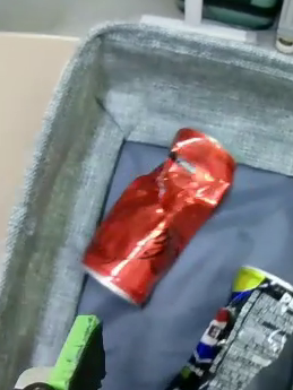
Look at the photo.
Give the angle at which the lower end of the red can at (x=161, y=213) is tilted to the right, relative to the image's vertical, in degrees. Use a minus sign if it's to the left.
-40
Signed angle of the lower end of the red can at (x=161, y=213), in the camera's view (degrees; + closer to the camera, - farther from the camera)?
14
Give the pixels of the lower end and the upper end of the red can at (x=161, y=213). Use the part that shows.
(x=104, y=284) and (x=220, y=143)
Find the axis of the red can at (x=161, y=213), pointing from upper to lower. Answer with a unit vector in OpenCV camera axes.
[-0.63, 0.74, -0.24]
